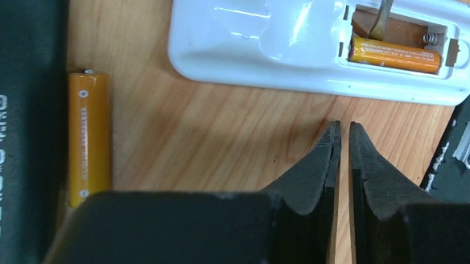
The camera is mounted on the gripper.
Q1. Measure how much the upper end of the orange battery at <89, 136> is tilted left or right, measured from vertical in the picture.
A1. 1 deg right

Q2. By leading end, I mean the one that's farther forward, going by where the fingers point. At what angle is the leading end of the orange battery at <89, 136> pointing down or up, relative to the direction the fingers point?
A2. 45 deg up

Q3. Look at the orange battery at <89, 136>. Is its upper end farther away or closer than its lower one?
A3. closer

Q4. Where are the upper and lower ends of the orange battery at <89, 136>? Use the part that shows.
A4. <90, 70> and <88, 205>

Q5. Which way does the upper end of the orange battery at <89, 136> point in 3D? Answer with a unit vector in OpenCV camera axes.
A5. x=0.04, y=-0.97, z=-0.24

